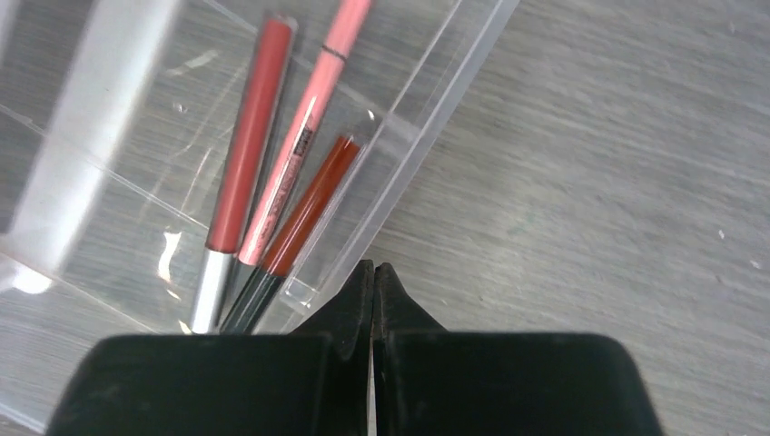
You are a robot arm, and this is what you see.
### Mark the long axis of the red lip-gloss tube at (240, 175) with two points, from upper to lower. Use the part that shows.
(283, 14) and (199, 333)

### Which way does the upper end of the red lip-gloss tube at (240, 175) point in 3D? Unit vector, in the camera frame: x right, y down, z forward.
[0.32, -0.93, -0.18]

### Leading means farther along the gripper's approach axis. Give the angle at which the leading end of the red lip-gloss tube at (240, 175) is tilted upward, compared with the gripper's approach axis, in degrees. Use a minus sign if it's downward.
52

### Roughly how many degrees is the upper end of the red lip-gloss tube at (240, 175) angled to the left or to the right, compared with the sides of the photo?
to the right by 15 deg

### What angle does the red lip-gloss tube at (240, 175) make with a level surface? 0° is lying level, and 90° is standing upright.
2 deg

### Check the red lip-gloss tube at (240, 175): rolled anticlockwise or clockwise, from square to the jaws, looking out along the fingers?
clockwise

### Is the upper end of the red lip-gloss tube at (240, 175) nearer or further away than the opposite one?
nearer

